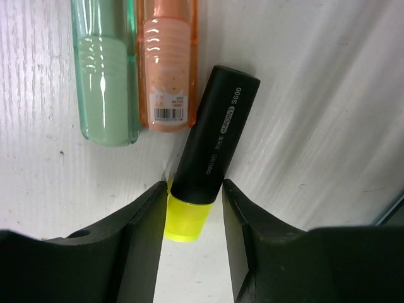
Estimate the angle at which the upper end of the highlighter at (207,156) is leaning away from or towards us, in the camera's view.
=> Towards by 25°.
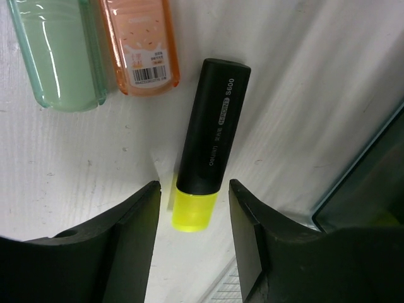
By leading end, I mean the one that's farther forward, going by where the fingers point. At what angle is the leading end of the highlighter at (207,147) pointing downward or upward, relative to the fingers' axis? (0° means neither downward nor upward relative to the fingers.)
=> Up by 67°.
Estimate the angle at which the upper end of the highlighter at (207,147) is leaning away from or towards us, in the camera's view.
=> Towards by 28°.
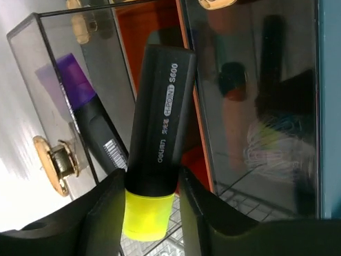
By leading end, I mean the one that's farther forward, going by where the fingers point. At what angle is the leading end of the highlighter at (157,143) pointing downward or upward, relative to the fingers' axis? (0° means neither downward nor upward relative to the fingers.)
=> Up by 58°.
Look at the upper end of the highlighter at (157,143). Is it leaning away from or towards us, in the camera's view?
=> Towards.
